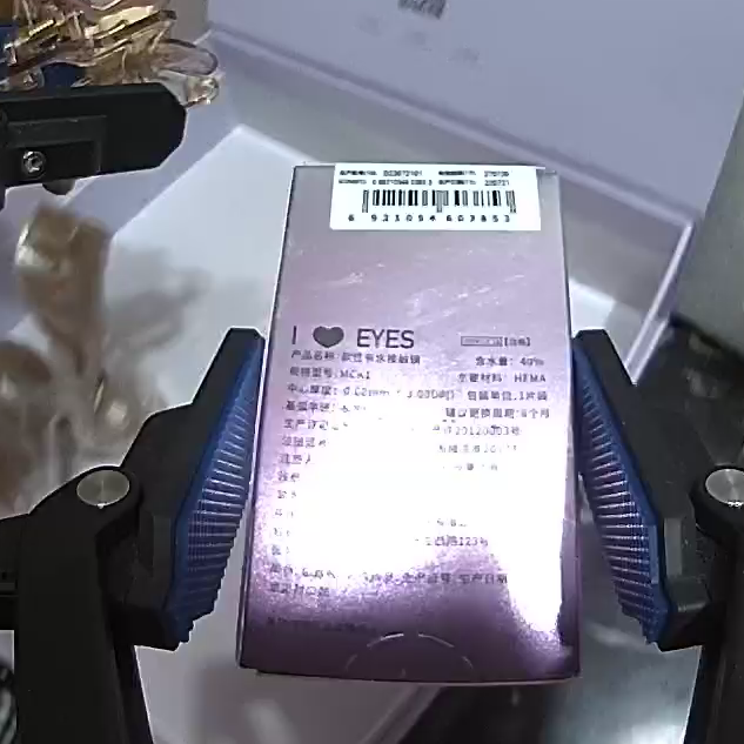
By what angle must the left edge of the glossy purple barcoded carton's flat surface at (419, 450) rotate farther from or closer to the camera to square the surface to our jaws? Turn it closer to the camera by 1 degree
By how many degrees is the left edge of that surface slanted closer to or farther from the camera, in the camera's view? Farther from the camera by 1 degree
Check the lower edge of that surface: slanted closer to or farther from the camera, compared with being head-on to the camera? Closer to the camera
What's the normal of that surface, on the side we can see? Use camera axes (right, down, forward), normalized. (-0.07, -0.31, -0.95)
